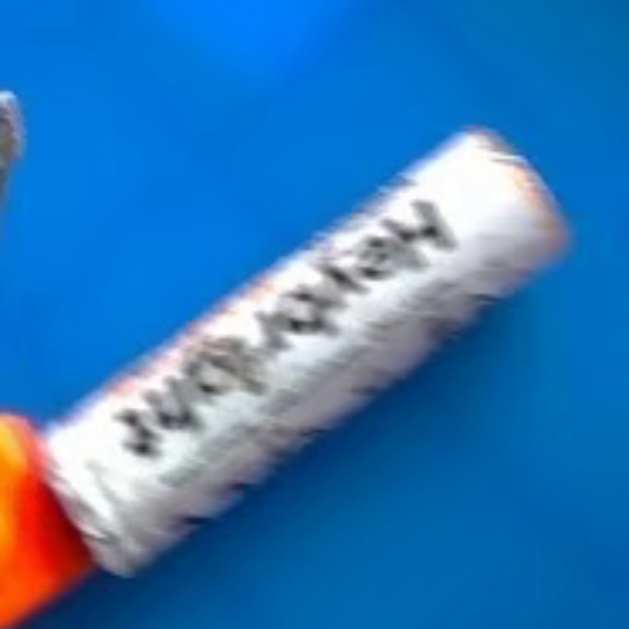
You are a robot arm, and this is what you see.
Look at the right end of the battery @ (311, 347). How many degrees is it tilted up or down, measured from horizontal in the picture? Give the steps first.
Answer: Ends: right (539, 177); left (72, 523)
Result: 36 degrees up
